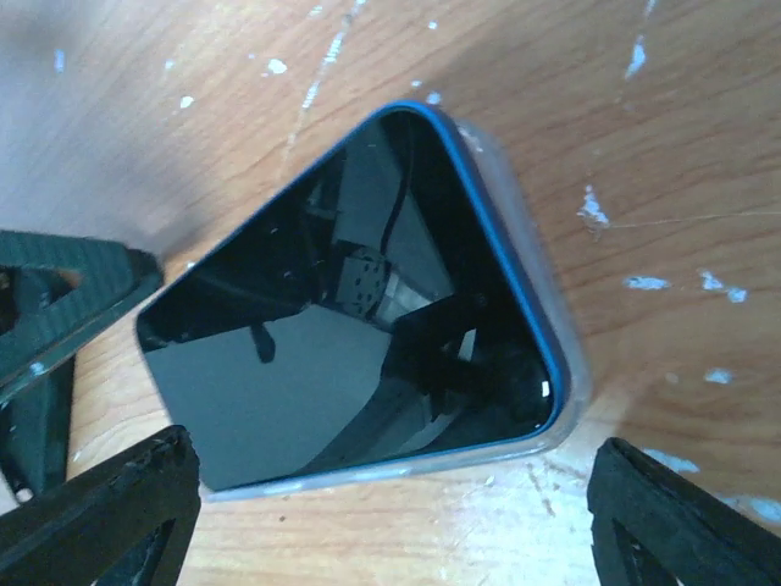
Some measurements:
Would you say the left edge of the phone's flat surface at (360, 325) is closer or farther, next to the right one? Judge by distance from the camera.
Farther

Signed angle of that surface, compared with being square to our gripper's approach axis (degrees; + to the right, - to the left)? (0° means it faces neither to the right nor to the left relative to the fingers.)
-36

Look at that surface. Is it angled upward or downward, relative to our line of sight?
Down

